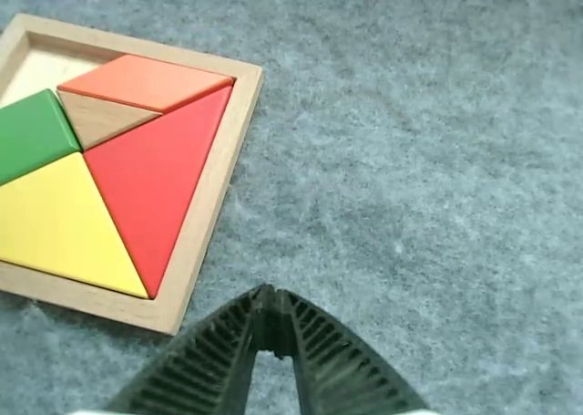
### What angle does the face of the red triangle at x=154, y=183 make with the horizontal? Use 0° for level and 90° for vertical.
2°

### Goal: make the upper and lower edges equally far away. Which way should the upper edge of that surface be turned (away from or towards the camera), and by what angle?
turn it towards the camera by 26°

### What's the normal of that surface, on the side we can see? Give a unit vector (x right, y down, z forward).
[0.03, -0.38, -0.93]

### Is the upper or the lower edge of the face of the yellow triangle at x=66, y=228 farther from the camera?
upper

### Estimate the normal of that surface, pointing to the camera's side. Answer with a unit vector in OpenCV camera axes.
[0.01, -0.36, -0.93]

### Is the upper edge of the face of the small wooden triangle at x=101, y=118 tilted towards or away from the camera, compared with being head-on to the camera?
away

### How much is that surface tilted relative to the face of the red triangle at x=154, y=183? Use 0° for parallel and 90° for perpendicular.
1°

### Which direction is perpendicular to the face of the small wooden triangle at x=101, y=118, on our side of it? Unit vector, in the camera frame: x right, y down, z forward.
[0.02, -0.39, -0.92]

